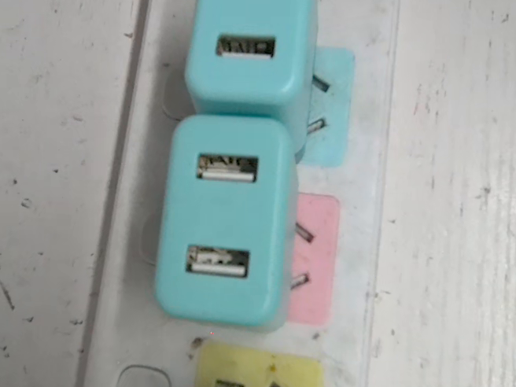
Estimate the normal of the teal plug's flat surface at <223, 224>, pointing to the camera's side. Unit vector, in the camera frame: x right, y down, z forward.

x=-0.07, y=-0.26, z=-0.96

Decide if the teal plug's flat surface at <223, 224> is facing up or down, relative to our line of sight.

up

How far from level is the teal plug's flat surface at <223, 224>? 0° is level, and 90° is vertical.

2 deg

